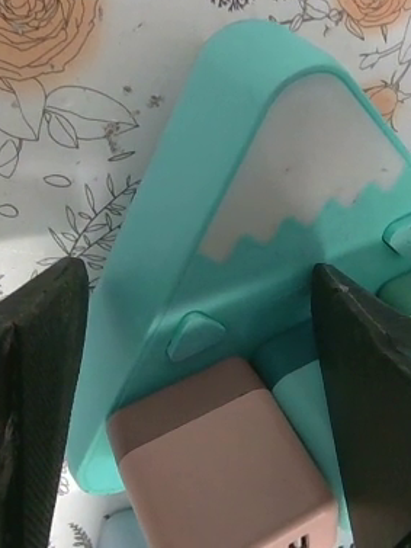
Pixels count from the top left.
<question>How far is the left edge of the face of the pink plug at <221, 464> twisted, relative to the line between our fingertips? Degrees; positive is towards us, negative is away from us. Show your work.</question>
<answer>Normal (right, down, forward): (-0.13, -0.62, -0.77)
Line between the fingertips: (1.00, 0.00, 0.00)
Result: -8</answer>
